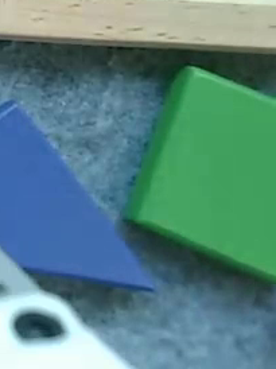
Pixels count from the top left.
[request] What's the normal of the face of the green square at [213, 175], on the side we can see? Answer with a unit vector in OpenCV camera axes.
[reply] (0.30, 0.03, -0.95)
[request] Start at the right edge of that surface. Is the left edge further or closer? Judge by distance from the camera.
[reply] Closer.
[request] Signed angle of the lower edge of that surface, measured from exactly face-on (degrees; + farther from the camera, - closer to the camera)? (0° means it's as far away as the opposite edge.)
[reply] 0
